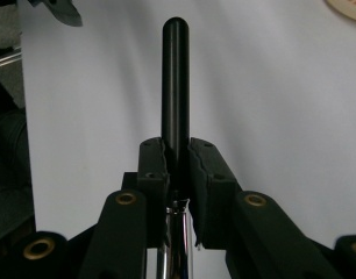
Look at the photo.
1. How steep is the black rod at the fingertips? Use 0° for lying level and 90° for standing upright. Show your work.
Ends: upper column 175, row 17; lower column 177, row 194
Axis, lower to upper (right, down, forward): x=-0.01, y=-1.00, z=0.05
Up: x=-0.08, y=-0.34, z=-0.94
Result: 17°.
